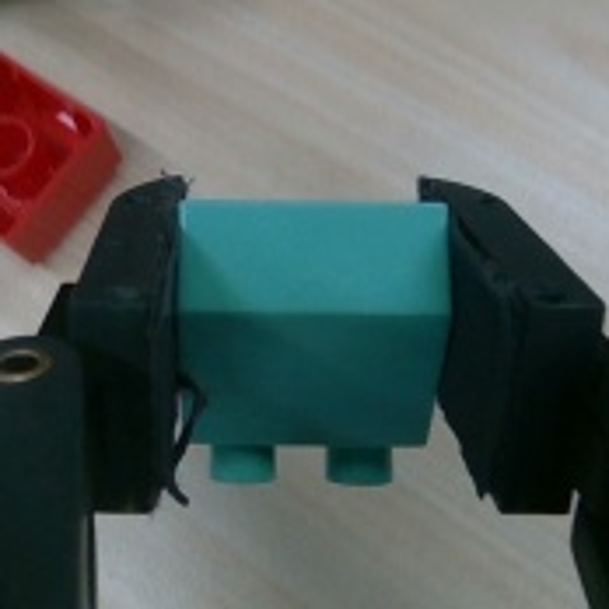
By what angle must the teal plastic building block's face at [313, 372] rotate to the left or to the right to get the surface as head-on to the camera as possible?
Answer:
Turn it 4 degrees to the left
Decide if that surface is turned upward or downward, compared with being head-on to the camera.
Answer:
Downward
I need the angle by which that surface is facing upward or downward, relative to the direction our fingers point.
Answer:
7 degrees downward
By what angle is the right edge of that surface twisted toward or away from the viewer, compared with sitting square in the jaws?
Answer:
2 degrees toward the viewer
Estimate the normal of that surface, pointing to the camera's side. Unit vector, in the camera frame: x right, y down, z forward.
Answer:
[0.05, 0.55, -0.83]
